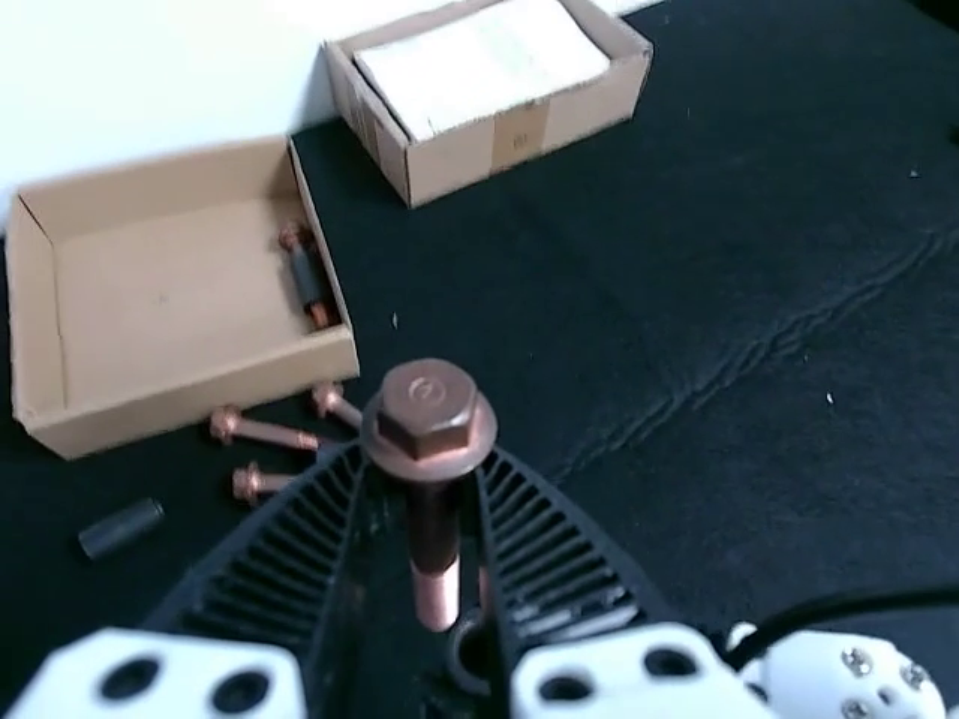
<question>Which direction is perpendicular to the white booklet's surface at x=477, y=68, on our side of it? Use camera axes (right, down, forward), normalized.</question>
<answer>[0.04, -0.53, -0.85]</answer>
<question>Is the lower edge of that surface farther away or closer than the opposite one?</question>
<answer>closer</answer>
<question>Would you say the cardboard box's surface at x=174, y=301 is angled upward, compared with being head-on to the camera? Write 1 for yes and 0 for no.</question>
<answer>1</answer>
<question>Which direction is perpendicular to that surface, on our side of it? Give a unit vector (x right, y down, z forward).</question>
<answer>[0.04, -0.49, -0.87]</answer>
